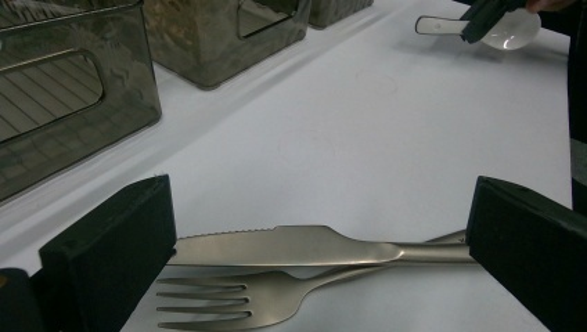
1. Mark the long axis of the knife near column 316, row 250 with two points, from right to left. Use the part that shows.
column 473, row 253 and column 170, row 246
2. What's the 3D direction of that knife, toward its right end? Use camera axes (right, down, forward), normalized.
(0.97, 0.09, 0.22)
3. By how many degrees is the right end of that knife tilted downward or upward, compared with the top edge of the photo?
1° downward
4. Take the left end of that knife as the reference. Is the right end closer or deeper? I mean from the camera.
deeper
